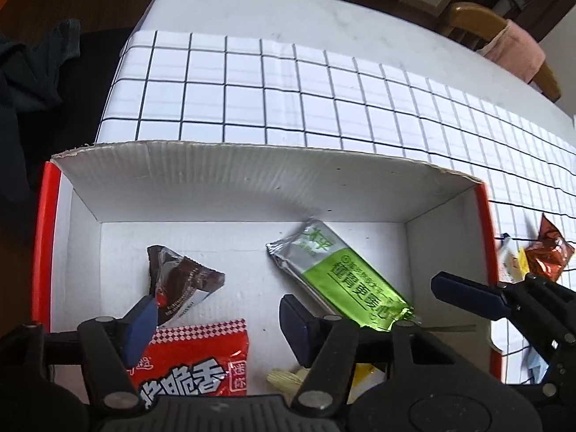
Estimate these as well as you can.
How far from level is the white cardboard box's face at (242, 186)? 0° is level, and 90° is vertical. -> 86°
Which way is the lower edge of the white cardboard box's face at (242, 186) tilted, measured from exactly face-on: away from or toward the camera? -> Away
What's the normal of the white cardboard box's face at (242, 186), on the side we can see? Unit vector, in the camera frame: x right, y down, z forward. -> (0.11, 0.93, -0.35)
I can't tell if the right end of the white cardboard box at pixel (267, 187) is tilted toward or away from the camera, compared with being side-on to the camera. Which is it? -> Away
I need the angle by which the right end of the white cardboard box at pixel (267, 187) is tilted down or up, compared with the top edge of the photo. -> 2° down
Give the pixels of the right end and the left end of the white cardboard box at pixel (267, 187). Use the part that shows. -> (480, 199) and (50, 187)
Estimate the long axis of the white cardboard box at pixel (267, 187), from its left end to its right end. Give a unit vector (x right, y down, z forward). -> (0.96, 0.01, 0.29)
